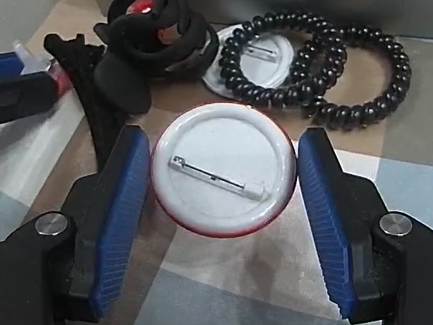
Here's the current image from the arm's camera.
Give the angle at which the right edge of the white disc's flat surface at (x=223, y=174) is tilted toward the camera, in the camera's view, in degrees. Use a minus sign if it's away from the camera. 3
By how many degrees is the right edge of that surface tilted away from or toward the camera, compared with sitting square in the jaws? toward by 3 deg
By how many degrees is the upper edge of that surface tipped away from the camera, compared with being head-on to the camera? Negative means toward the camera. 18
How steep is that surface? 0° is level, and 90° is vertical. 10 deg
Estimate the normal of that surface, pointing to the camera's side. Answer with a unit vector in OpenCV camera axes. (-0.07, -0.33, -0.94)
